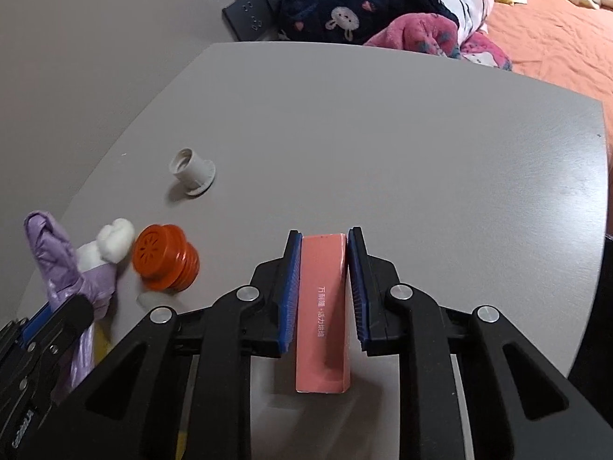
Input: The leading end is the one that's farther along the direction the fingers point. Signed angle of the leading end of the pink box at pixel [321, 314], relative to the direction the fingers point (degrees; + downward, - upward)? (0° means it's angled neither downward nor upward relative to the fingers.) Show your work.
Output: Ends: upper [320, 233]; lower [322, 394]
Axis, lower to upper (right, down, forward): x=0.02, y=-0.91, z=0.40
Fingers: x=0.06, y=-0.46, z=0.88
Result: -39
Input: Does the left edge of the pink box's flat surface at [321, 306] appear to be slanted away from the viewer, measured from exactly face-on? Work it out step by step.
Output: Normal (right, down, forward): x=-0.23, y=-0.40, z=-0.89
Result: yes
